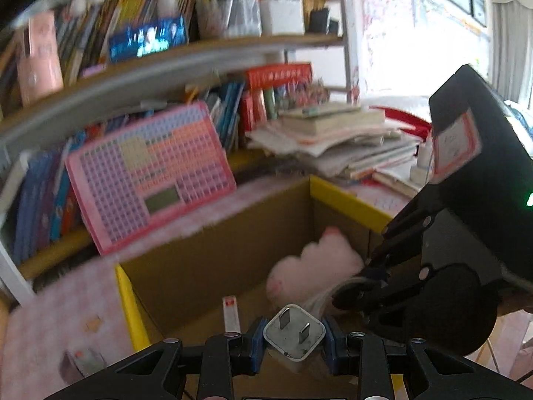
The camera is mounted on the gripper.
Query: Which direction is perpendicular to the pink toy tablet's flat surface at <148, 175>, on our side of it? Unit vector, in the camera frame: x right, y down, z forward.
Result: [0.46, -0.08, -0.88]
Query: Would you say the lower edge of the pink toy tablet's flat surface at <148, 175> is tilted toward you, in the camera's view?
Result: yes
